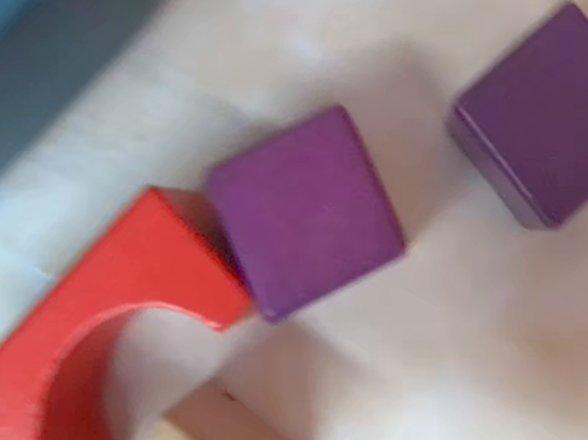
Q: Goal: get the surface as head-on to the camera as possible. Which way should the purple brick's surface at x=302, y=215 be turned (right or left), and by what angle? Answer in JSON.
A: {"turn": "right", "degrees": 9}
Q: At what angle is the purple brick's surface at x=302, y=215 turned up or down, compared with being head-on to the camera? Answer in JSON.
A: {"direction": "up", "degrees": 2}
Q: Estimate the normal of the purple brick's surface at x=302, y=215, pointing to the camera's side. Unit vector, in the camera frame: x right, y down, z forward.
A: [-0.17, -0.02, -0.99]
